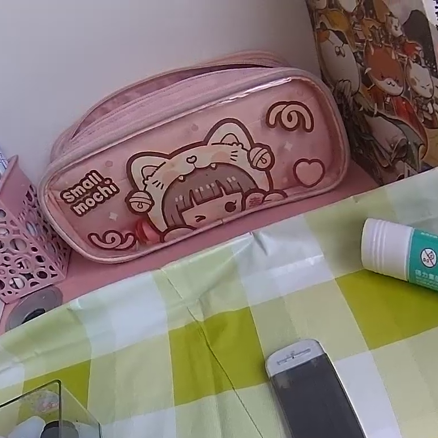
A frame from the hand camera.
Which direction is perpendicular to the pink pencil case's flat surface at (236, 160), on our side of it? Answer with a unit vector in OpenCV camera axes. x=0.22, y=0.43, z=-0.88
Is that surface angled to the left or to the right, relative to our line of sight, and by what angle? to the right by 16 degrees
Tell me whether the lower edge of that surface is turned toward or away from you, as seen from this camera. away from me
